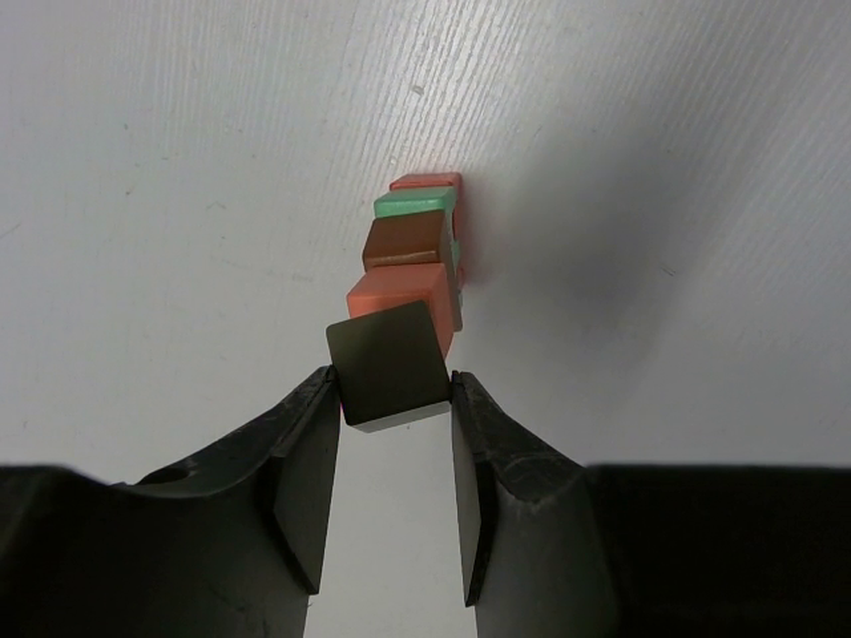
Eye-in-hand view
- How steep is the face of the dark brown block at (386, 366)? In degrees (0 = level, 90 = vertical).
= 32 degrees.
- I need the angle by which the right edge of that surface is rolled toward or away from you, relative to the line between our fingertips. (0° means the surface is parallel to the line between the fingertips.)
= Toward me by 2 degrees.
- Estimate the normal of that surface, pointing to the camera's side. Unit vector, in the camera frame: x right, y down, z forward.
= [-0.03, -0.15, -0.99]
